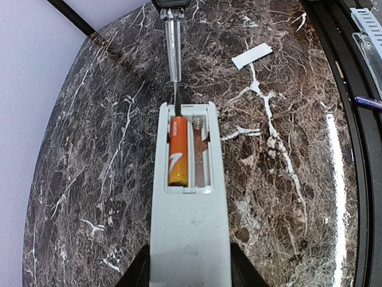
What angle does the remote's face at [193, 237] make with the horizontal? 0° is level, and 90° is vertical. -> 27°.
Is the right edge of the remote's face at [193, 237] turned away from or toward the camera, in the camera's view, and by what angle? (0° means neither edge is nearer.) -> 0°.
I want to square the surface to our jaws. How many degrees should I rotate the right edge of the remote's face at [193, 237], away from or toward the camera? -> Turn it away from the camera by 1°.
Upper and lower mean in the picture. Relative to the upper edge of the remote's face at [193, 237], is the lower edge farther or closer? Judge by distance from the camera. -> Closer.
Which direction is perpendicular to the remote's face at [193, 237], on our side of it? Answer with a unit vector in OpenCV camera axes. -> [-0.02, -0.59, -0.80]
